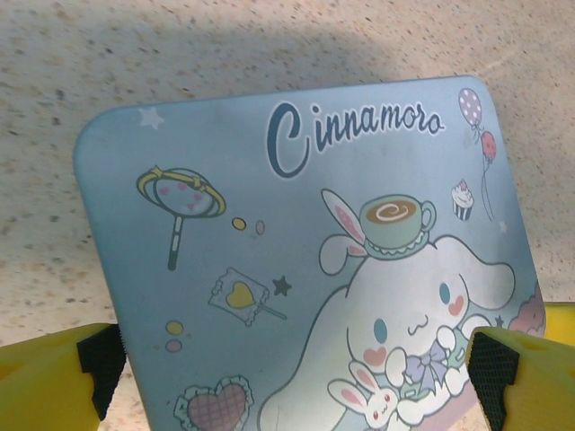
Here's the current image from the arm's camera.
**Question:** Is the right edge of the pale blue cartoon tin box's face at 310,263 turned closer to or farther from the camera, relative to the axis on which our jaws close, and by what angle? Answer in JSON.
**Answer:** {"direction": "farther", "degrees": 29}

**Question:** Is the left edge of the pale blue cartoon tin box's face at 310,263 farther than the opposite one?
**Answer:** no

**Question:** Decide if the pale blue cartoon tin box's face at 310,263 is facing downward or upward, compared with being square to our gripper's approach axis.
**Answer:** up

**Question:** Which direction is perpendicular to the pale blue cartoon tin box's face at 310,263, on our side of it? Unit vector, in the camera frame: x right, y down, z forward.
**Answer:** [0.46, -0.11, -0.88]

